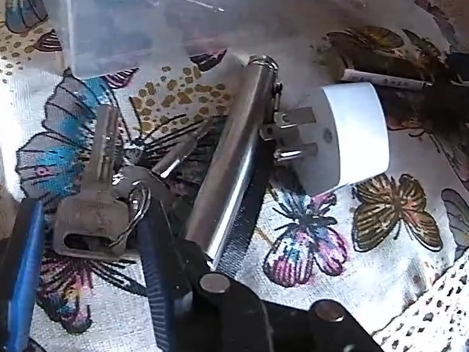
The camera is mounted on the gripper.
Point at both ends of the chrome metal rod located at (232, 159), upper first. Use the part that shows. (264, 56) and (193, 260)
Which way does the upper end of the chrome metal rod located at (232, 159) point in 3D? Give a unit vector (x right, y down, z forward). (0.26, -0.76, 0.59)
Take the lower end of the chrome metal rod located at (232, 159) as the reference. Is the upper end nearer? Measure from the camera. no
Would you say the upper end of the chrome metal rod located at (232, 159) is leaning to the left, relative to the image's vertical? no
